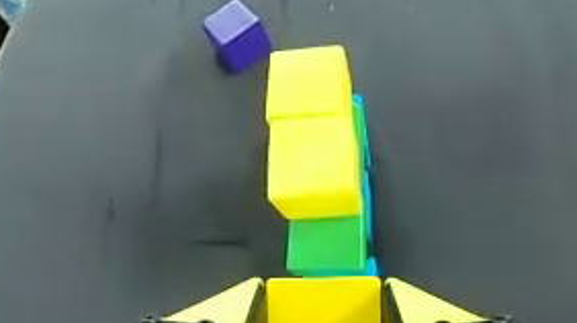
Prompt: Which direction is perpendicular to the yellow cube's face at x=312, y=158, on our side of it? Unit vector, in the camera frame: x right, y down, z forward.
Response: x=-0.19, y=-0.38, z=-0.91

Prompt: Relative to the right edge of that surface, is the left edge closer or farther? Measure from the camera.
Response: farther

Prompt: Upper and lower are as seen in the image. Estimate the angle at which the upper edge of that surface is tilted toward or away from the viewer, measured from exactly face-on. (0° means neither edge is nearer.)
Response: away by 23°

